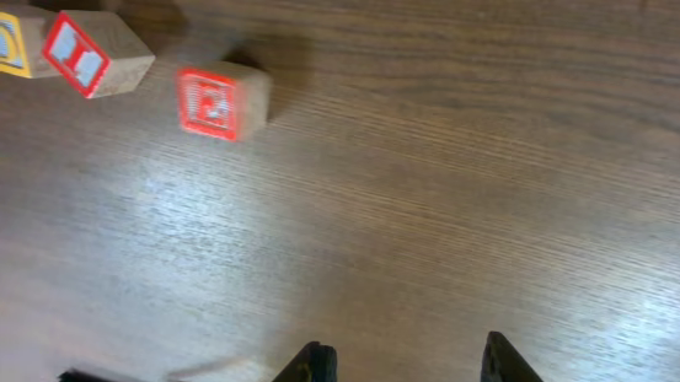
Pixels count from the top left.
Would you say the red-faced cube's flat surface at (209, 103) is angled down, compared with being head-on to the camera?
yep

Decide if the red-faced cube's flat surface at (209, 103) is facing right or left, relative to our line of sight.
left

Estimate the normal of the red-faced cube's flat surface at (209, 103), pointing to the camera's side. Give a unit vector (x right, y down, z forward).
(-0.30, 0.43, -0.85)

